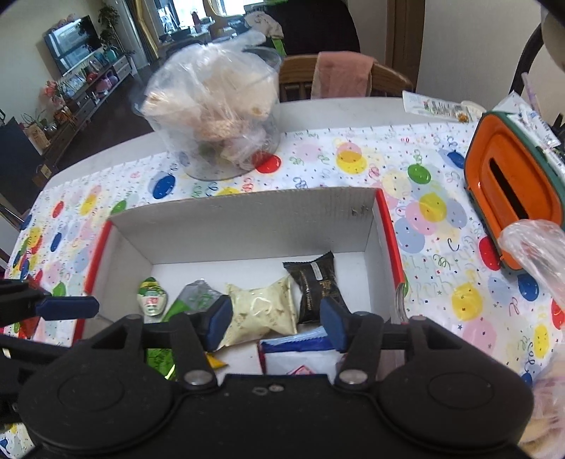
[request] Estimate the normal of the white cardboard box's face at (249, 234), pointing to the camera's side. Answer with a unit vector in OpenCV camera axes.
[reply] [-0.01, 0.79, -0.62]
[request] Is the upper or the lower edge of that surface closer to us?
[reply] The upper edge
